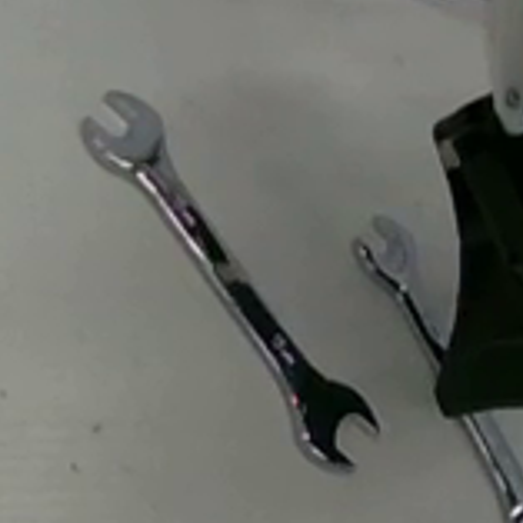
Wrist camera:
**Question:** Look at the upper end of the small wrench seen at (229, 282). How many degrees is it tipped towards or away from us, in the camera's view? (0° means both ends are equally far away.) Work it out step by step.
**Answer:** Ends: upper (98, 99); lower (358, 463)
Axis, lower to upper (right, down, forward): (-0.58, -0.81, 0.05)
Result: 3 deg away

